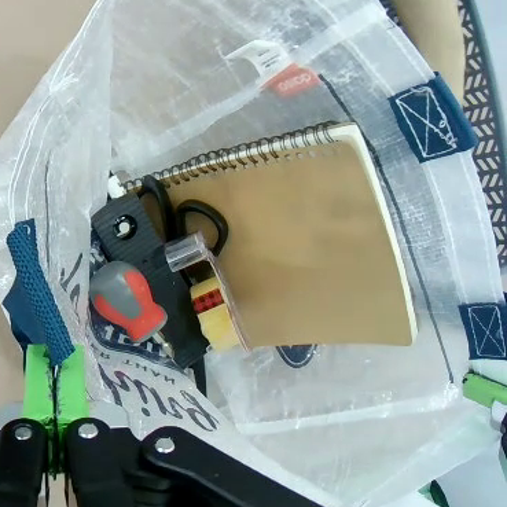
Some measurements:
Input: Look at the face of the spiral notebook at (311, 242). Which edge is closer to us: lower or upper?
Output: Upper.
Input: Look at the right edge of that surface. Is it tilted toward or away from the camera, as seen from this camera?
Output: Toward.
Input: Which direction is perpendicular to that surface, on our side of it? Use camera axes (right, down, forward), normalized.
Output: (-0.46, 0.54, -0.71)
